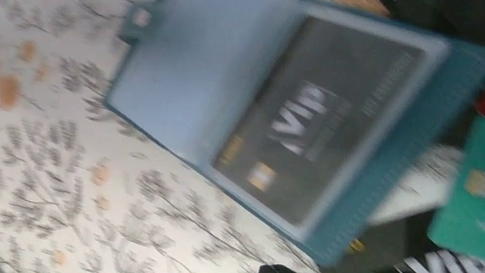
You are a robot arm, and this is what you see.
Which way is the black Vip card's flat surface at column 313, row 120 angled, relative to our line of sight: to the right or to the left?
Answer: Left.
